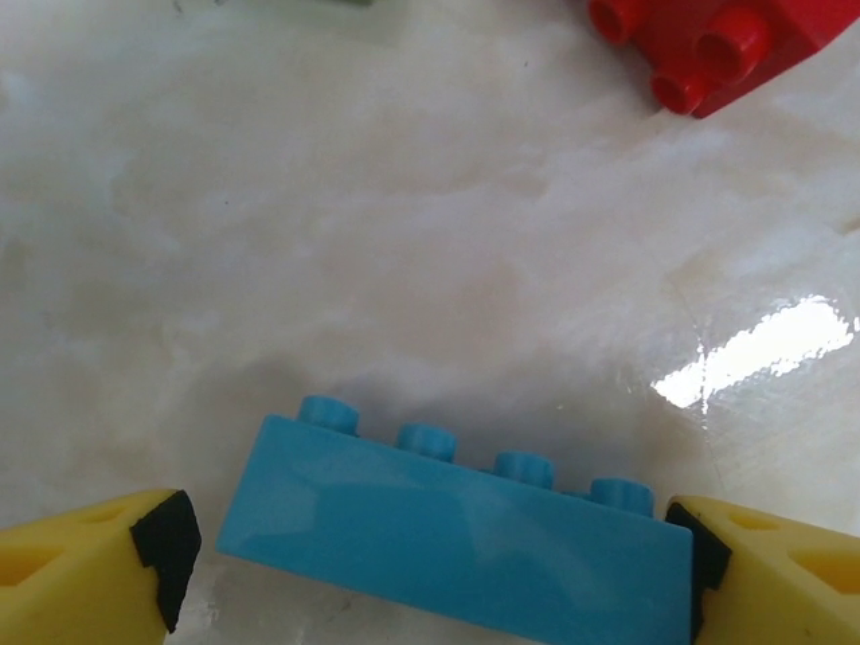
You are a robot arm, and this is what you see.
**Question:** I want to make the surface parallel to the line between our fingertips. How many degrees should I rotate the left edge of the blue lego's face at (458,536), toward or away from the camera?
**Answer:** turn it 4° away from the camera

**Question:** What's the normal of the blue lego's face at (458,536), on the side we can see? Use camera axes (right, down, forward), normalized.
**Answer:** x=0.08, y=-0.23, z=-0.97

